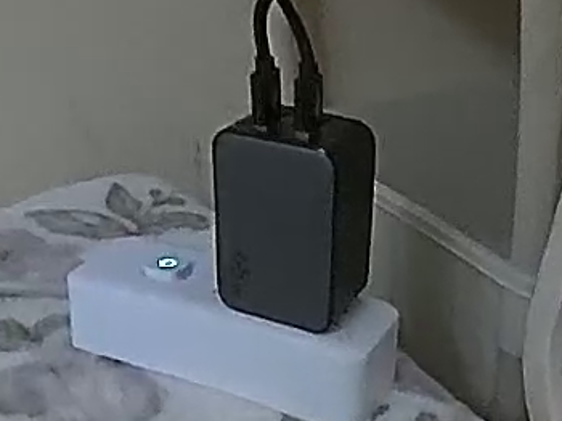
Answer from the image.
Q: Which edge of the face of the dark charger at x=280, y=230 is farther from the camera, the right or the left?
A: left
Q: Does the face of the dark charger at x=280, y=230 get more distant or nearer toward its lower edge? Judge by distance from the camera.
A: more distant
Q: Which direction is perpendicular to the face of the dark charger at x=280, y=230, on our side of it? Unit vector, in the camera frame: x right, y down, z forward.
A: x=-0.31, y=0.37, z=-0.87
